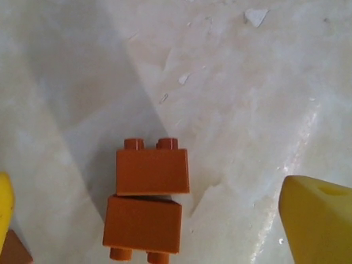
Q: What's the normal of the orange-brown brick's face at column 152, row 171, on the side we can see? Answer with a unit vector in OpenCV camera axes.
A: (0.11, -0.16, -0.98)
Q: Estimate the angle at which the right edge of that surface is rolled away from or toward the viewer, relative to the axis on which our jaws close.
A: away by 1°
